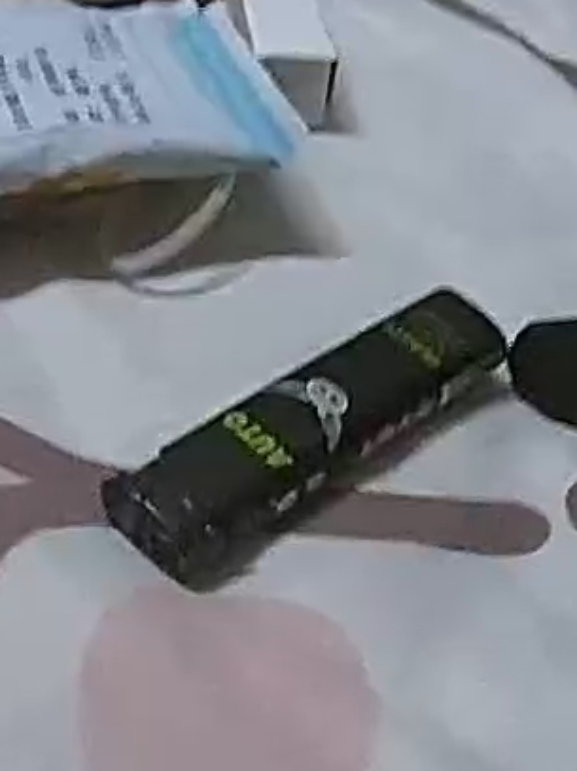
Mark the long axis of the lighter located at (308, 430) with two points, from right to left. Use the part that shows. (488, 310) and (131, 553)
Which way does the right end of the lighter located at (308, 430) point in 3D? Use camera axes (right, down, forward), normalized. x=0.69, y=-0.44, z=0.58
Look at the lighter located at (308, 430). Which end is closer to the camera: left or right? the left end
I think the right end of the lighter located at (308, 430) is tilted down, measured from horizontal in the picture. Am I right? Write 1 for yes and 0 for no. 0
